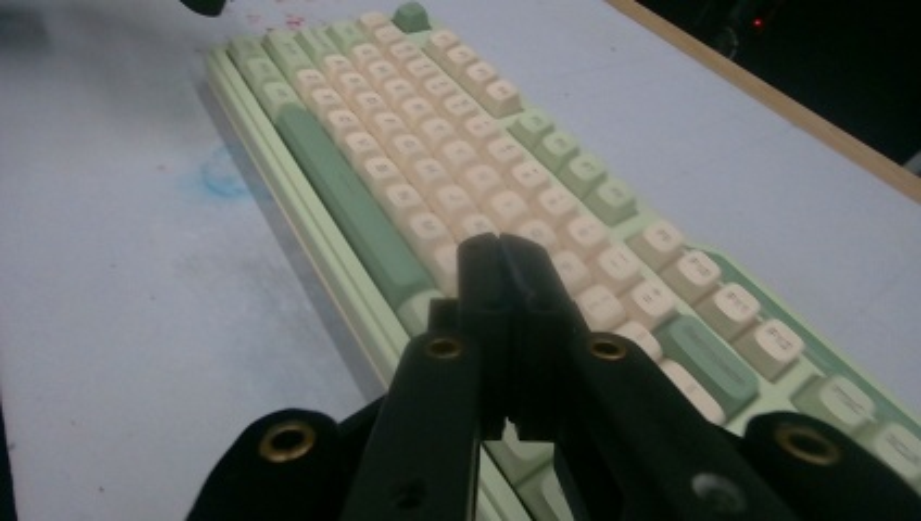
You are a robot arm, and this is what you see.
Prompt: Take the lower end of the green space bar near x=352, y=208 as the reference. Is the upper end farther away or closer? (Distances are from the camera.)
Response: Farther away.

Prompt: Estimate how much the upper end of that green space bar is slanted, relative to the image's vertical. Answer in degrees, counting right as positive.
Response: -34

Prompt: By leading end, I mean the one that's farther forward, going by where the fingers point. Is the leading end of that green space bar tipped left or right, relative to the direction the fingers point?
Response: Left.

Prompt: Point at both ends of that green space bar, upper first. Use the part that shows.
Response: x=283, y=108 and x=414, y=298

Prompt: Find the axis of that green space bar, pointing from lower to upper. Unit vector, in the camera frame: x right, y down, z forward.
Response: x=-0.55, y=-0.70, z=0.46

